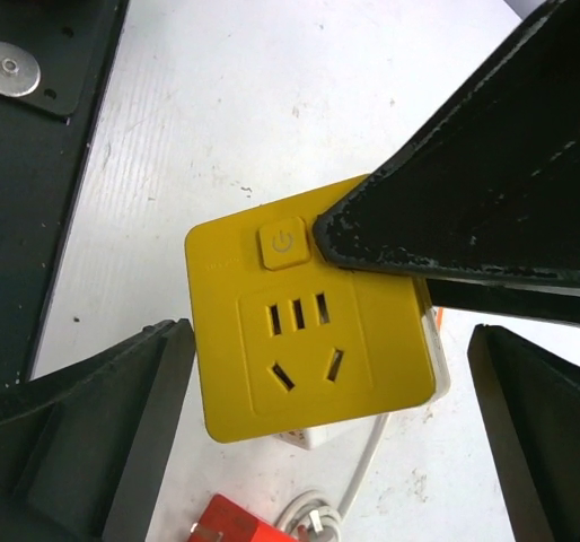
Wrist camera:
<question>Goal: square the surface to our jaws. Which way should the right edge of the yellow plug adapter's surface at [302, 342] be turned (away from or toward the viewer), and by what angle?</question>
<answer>turn it 12° away from the viewer</answer>
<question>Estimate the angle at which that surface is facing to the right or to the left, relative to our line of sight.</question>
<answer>16° to the left</answer>
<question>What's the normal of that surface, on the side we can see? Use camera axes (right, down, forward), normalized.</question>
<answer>(-0.31, -0.16, -0.94)</answer>
